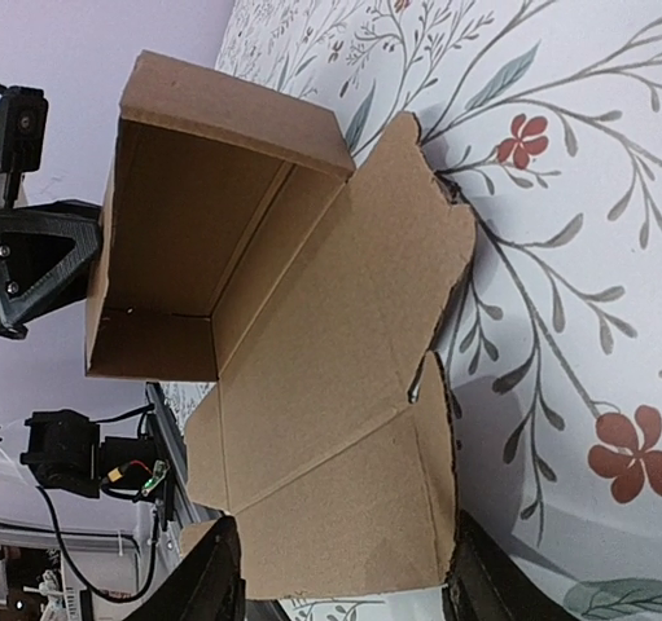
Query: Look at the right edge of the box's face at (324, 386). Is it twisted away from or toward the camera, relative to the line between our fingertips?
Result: toward
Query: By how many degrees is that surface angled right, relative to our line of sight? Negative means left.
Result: -60
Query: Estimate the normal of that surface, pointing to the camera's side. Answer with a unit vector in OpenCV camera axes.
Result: (-0.86, -0.14, -0.50)
